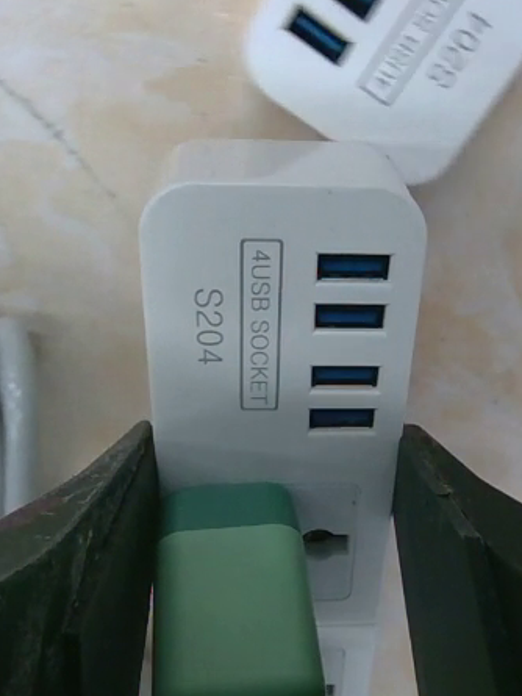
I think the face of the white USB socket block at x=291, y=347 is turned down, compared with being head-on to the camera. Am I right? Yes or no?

yes

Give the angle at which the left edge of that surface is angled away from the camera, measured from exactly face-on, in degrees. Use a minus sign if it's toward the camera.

-6

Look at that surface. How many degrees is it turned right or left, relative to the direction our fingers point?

6° right

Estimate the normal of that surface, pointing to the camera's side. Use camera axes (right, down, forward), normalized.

[0.05, 0.45, -0.89]

